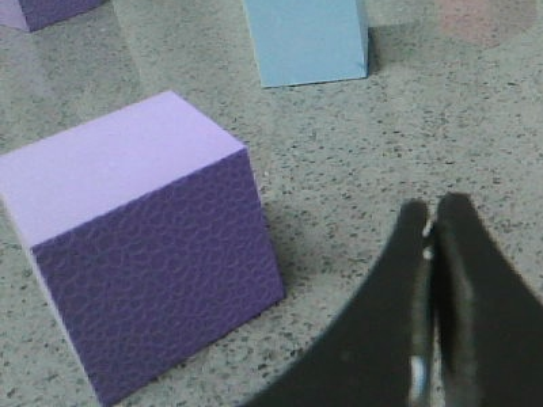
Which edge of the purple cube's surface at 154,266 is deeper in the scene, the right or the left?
The right edge

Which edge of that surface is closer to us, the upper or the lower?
The upper edge

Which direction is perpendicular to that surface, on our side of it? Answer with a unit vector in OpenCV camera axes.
[0.47, 0.41, -0.78]

